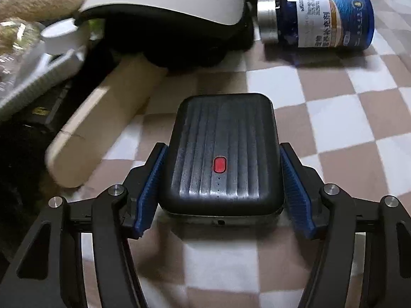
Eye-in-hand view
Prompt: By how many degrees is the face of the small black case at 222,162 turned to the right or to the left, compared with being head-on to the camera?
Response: to the left by 5 degrees

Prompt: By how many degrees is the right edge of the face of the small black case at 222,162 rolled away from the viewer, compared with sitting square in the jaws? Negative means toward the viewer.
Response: -4

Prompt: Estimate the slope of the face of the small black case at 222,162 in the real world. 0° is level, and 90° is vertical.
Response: 10 degrees

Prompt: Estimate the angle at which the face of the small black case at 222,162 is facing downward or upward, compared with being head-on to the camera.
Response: upward by 28 degrees

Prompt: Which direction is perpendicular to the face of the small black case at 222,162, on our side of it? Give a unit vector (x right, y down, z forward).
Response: x=-0.13, y=-0.51, z=-0.85

